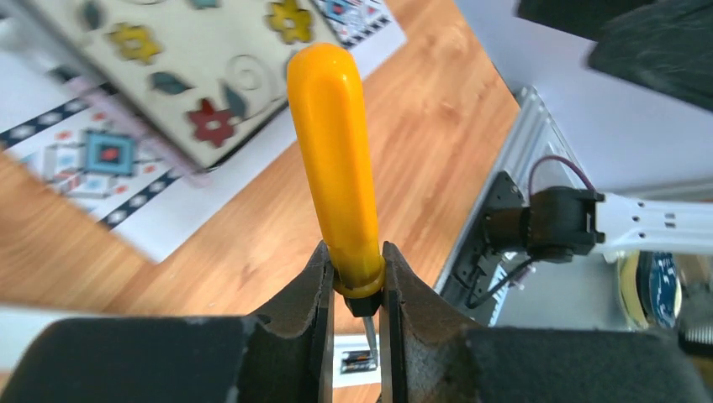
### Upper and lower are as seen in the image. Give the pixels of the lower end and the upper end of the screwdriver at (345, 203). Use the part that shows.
(373, 362) and (317, 43)

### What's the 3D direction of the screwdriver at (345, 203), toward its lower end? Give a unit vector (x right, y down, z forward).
(0.11, 0.73, 0.67)

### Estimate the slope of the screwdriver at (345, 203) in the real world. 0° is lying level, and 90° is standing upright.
35°

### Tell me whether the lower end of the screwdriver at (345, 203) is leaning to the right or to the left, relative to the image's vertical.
Right

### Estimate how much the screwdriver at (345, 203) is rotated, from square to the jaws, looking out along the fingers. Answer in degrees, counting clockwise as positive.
-7

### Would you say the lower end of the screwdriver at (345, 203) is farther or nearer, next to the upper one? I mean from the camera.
Farther

